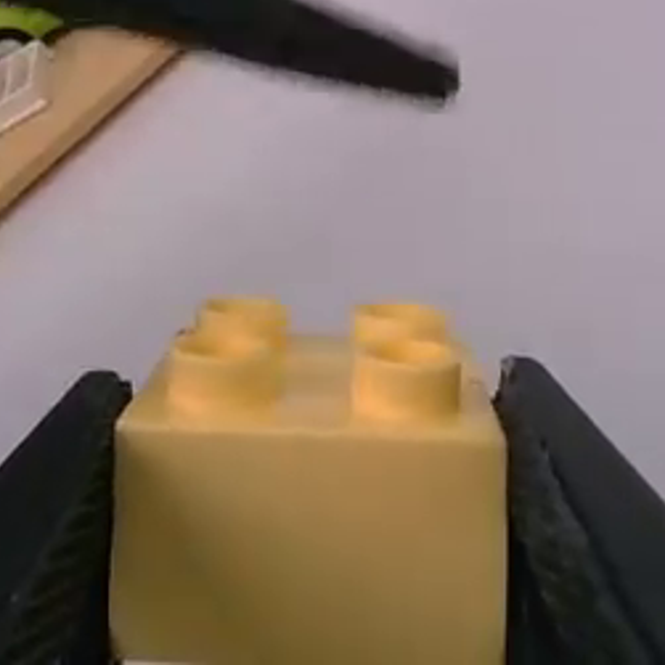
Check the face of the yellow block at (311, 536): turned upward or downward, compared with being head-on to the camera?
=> Downward
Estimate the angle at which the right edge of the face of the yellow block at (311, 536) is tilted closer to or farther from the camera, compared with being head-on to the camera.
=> 2 degrees closer to the camera
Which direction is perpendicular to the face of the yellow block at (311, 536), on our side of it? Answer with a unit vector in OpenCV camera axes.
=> x=-0.01, y=0.28, z=-0.96
